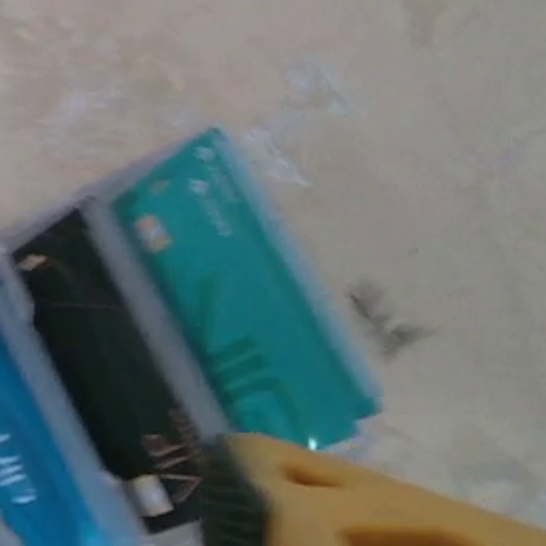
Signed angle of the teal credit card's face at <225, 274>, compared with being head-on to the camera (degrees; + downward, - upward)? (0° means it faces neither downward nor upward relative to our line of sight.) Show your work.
Normal (right, down, forward): [-0.14, 0.07, -0.99]
Result: 4

